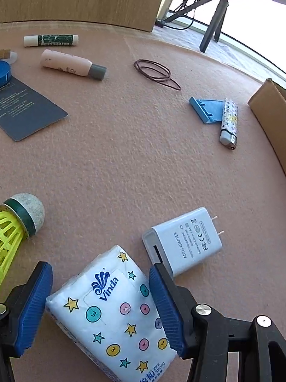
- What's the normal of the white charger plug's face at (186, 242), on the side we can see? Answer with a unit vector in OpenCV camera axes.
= [0.36, -0.43, -0.83]
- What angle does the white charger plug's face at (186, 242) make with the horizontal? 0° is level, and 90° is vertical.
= 1 degree
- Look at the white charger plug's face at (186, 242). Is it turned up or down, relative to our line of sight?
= Up
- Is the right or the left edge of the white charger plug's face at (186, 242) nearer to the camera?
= Left
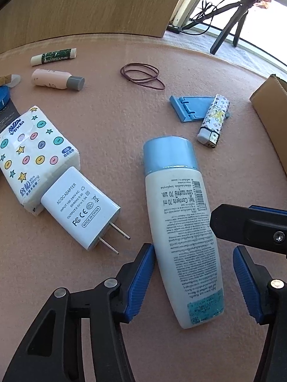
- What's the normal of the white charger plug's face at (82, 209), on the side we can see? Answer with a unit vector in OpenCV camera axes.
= [0.16, -0.37, -0.92]
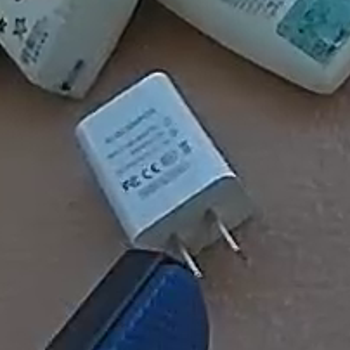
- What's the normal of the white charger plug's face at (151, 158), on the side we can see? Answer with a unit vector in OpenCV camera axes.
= [-0.37, -0.49, -0.79]
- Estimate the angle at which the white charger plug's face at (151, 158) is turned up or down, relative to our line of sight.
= Up by 33 degrees
